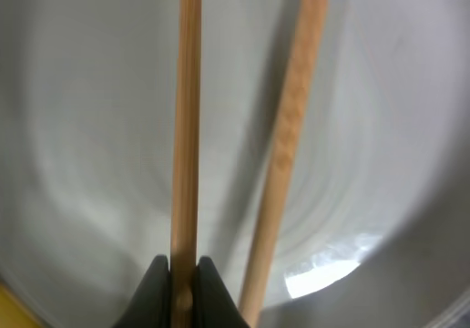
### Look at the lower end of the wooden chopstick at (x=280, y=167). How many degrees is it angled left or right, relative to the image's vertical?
left by 12°

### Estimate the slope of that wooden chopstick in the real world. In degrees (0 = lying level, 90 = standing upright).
2°

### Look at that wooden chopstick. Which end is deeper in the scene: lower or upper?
lower

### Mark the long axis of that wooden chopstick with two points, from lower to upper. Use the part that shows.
(x=246, y=325) and (x=315, y=0)

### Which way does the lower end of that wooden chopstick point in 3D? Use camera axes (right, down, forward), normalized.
[-0.16, 0.96, 0.21]

